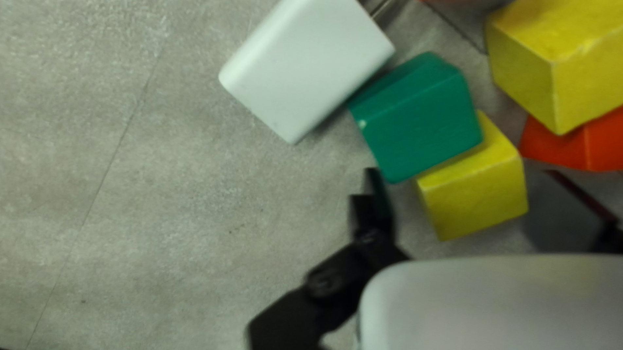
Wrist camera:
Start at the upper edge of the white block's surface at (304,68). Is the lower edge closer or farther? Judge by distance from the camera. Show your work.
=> Normal (right, down, forward): x=0.05, y=0.51, z=-0.86
Result: farther
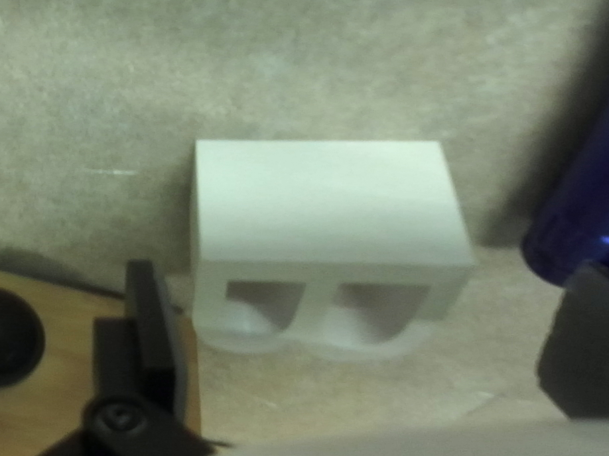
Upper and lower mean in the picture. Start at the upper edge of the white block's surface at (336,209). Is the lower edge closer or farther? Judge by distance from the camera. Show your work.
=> Normal (right, down, forward): x=0.19, y=-0.62, z=-0.76
Result: closer
